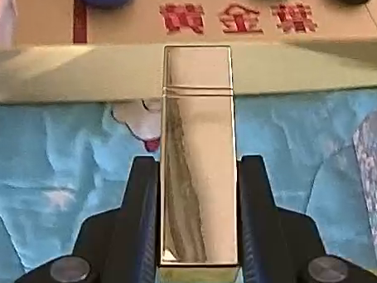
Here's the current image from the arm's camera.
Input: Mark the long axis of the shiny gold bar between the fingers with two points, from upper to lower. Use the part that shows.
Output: 200,46 and 199,268
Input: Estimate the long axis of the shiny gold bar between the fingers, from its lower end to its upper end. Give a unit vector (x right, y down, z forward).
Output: [0.02, -0.92, 0.40]
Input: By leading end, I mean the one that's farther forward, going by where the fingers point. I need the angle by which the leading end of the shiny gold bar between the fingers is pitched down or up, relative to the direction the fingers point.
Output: 40° up
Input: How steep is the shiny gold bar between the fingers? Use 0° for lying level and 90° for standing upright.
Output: 9°
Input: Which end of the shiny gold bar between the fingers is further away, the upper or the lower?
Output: upper
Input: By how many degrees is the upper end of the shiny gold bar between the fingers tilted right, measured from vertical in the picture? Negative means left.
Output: 0
